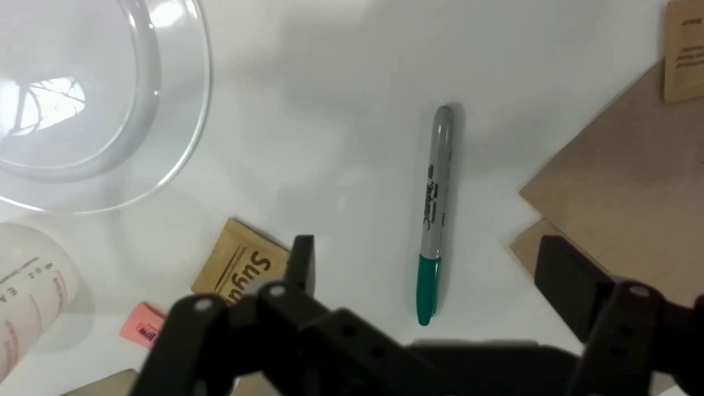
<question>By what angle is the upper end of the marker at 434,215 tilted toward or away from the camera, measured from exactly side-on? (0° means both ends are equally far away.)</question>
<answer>24° toward</answer>
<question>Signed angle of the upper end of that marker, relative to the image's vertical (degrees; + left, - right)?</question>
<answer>-5</answer>
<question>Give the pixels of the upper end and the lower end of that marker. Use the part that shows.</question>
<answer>444,105 and 424,325</answer>
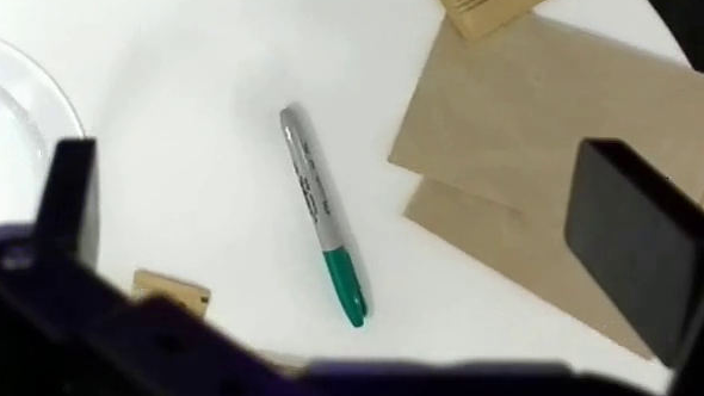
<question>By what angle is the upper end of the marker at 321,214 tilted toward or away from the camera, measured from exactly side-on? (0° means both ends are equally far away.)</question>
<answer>16° toward</answer>
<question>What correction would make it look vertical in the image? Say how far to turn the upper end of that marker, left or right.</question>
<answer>turn it 19° right</answer>
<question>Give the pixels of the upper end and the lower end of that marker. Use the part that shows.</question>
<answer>284,108 and 360,325</answer>
